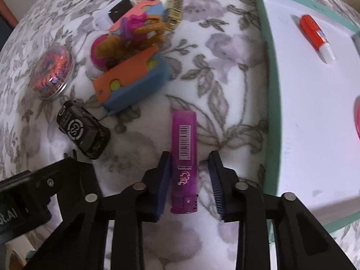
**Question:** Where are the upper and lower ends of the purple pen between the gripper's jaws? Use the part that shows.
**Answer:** column 184, row 111 and column 185, row 213

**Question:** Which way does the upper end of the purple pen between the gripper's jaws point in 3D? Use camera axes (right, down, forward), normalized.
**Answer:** [-0.01, -0.99, 0.11]

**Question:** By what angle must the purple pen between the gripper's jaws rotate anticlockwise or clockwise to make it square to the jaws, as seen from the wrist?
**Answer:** Turn it 1° clockwise

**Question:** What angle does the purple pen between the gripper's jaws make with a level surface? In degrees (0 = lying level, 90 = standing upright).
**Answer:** 3°

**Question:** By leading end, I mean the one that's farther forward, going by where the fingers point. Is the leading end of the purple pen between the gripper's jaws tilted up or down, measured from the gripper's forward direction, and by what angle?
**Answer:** 62° up

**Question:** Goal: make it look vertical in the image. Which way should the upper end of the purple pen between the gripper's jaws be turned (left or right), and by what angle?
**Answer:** Turn it 1° right

